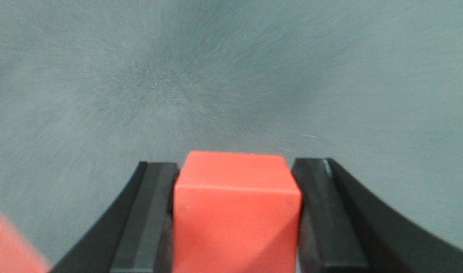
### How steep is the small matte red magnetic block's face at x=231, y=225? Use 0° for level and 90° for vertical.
24°

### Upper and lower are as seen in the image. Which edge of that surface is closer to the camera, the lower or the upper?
Upper

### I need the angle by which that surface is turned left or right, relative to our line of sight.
Left by 1°

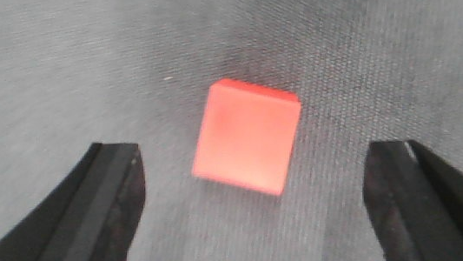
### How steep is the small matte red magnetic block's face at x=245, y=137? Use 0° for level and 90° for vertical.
5°

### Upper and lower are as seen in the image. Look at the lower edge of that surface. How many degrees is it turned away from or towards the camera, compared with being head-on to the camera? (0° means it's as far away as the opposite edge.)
Away by 7°

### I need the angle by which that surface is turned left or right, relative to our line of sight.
Left by 6°

